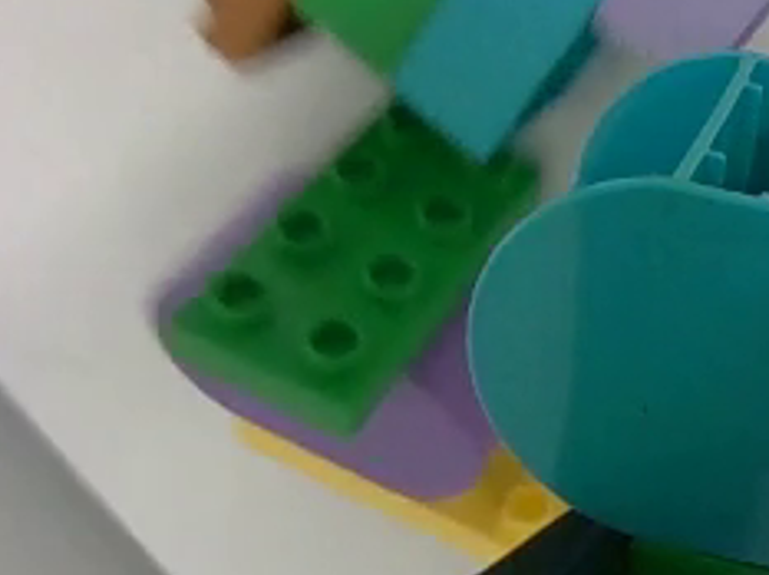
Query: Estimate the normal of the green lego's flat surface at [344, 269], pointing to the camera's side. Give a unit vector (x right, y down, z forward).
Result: [0.05, -0.50, -0.86]
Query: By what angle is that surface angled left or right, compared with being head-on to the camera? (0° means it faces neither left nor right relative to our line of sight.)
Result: right by 2°
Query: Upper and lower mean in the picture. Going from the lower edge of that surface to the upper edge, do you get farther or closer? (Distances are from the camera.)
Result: farther
